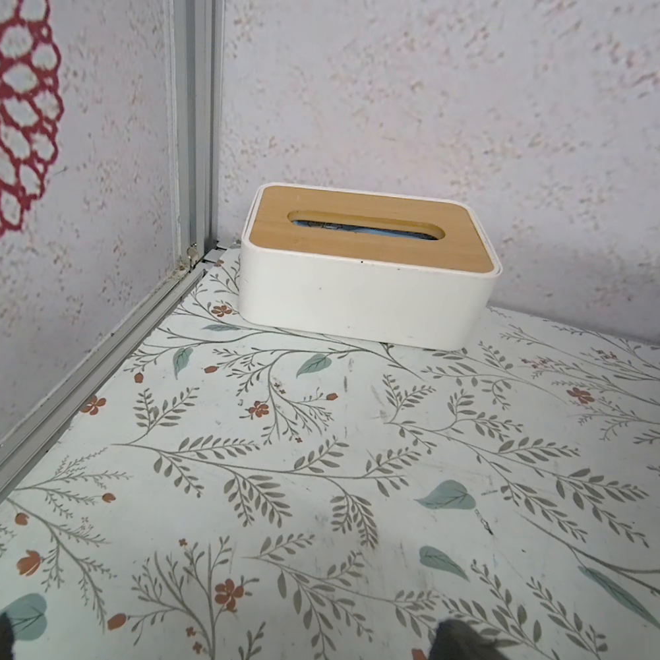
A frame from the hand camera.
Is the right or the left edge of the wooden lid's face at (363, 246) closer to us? the left edge
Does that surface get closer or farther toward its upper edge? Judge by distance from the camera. farther
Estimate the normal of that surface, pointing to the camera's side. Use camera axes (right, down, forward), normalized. x=0.16, y=-0.80, z=-0.58
